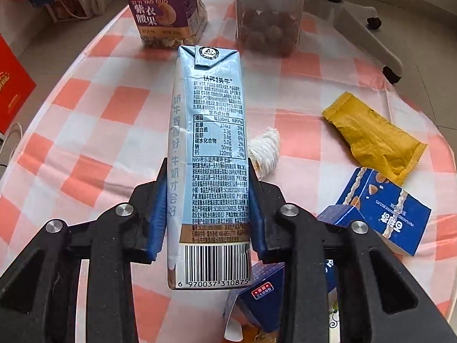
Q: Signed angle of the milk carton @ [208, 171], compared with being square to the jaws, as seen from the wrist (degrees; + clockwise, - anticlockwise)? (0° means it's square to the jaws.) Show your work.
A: Ends: upper [207, 45]; lower [209, 294]
Axis, lower to upper (right, down, forward): [-0.03, -0.98, 0.20]
Fingers: [-0.08, -0.50, 0.86]
Result: -1
